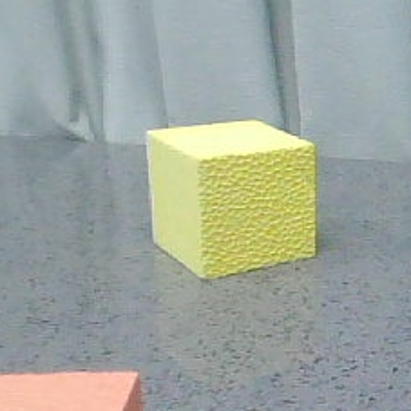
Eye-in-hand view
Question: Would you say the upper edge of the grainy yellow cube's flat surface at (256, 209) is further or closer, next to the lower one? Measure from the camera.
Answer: Closer

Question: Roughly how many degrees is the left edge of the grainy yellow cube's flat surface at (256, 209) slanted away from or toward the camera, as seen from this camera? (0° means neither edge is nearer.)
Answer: 27° toward the camera

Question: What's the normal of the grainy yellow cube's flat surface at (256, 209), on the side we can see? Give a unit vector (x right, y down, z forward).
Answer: x=0.39, y=0.27, z=-0.88

